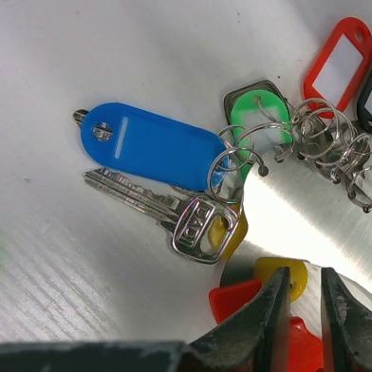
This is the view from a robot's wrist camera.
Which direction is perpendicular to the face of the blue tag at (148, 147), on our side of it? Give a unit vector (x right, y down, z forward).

(0.14, -0.02, -0.99)

